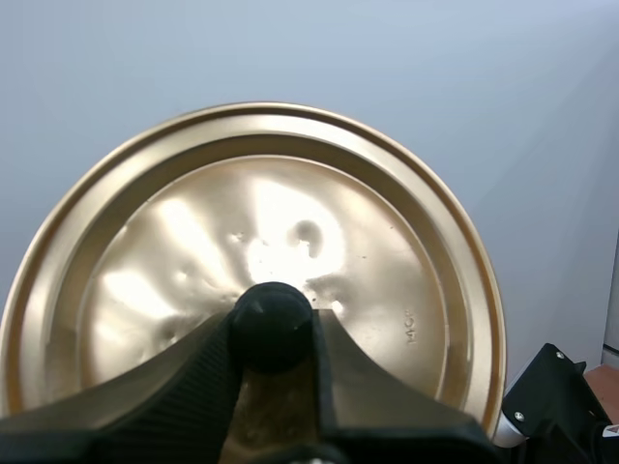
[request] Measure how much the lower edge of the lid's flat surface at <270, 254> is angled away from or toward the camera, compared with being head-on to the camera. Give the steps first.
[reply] Normal (right, down, forward): x=0.09, y=-0.19, z=-0.98
Result: Toward the camera by 8°
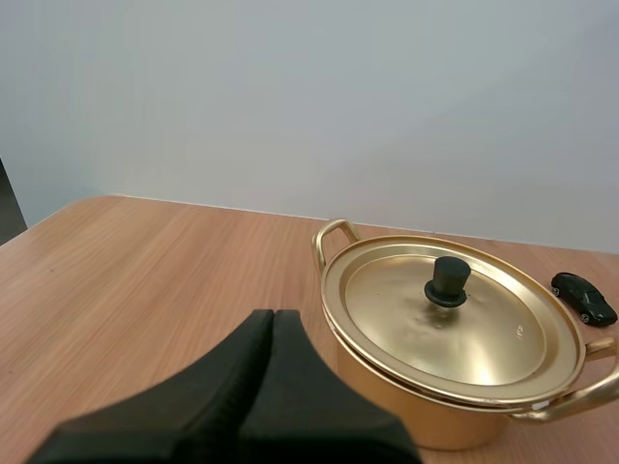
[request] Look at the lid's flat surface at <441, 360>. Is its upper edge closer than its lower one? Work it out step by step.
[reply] Normal (right, down, forward): x=0.07, y=-0.87, z=-0.48
Result: No
